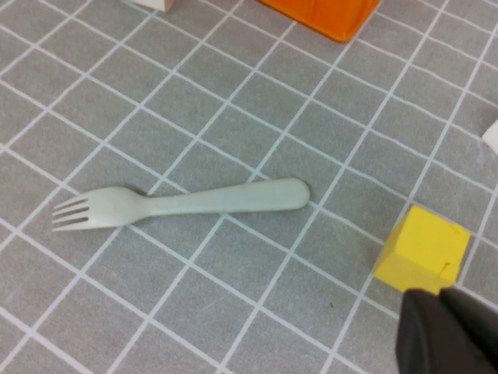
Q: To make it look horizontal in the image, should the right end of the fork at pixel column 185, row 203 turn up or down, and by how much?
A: turn it 4° down
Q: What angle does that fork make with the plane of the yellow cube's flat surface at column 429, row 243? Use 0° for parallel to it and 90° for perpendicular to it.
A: 2°
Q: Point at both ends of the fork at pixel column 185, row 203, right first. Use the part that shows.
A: column 309, row 194 and column 51, row 213
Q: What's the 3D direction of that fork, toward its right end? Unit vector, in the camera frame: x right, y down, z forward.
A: [0.98, -0.07, 0.21]
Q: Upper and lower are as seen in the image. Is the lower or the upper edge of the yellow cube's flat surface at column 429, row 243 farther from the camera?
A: the upper edge
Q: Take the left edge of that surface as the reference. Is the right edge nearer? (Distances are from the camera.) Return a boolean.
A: false
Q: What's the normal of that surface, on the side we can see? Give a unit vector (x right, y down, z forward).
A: [0.12, -0.49, -0.86]
